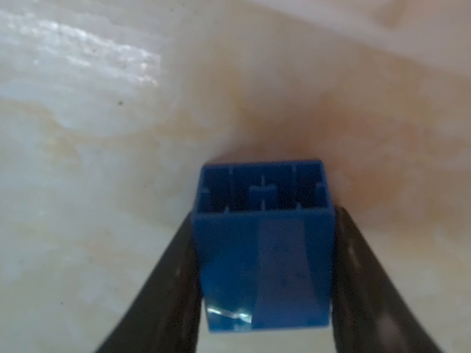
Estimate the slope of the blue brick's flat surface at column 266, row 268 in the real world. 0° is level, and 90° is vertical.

7 degrees.

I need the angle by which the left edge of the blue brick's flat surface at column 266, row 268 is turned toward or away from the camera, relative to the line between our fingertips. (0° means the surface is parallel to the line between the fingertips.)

0 degrees.

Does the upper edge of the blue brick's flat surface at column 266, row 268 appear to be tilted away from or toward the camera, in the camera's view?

Toward the camera.

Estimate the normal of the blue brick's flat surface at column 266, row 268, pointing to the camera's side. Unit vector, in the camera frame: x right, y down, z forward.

(-0.07, 0.59, -0.80)

